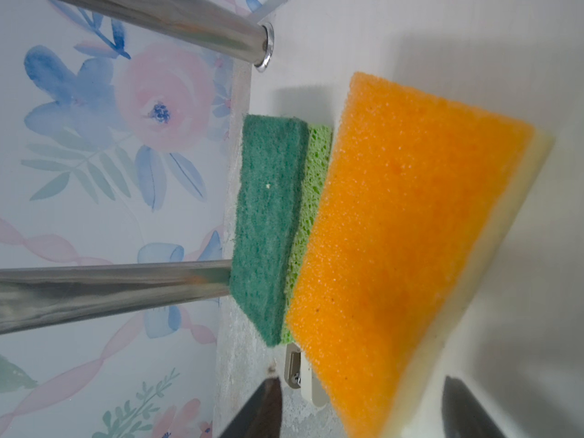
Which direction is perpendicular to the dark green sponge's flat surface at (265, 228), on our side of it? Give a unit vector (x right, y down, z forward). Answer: (-0.87, 0.00, -0.49)
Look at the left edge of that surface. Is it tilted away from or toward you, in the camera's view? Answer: Away from me.
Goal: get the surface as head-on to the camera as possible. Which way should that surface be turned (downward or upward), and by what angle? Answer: Turn it upward by 2 deg.
